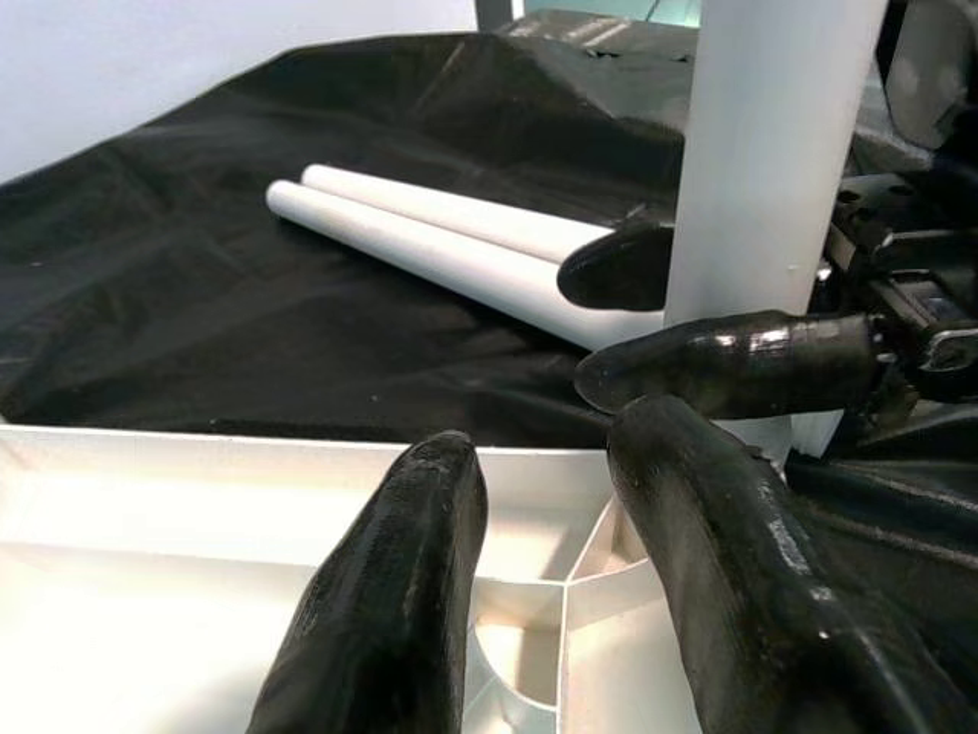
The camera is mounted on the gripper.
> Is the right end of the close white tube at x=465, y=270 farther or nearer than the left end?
Nearer
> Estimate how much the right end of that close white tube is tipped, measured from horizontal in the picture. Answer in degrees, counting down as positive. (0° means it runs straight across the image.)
24
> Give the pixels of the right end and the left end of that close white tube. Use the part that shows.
x=649, y=352 and x=270, y=184
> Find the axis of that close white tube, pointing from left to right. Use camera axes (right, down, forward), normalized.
[0.73, 0.40, -0.55]
